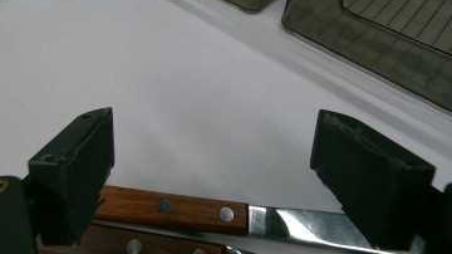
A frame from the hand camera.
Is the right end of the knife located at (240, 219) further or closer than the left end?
further
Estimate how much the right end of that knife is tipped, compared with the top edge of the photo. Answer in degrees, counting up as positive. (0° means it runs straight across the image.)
-7
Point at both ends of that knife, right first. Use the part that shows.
(422, 242) and (97, 201)
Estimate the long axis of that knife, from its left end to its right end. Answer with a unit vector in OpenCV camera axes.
[0.99, 0.10, 0.10]
